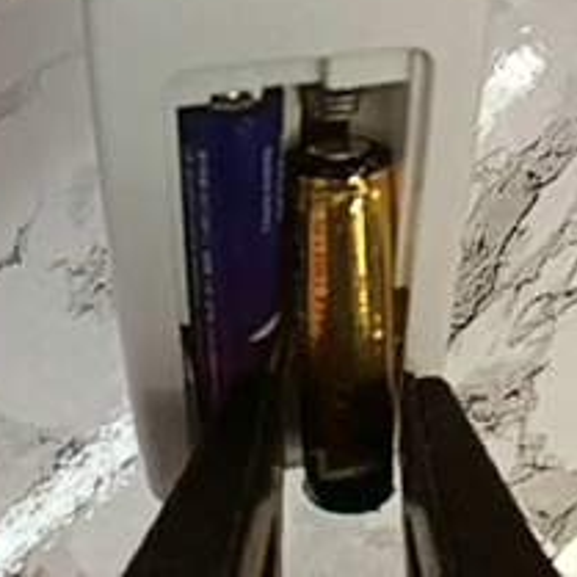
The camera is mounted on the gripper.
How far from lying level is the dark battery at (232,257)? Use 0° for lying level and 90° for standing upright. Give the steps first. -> Ends: lower (231,424); upper (235,91)
Axis, upper to lower (right, down, forward): (-0.04, 0.76, 0.65)
Up: (0.28, 0.26, -0.92)
Result: 25°
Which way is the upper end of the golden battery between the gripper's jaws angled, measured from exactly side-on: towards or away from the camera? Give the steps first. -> Ends: upper (342,136); lower (351,512)
Axis, lower to upper (right, down, forward): (-0.04, -0.84, -0.54)
Result: Towards
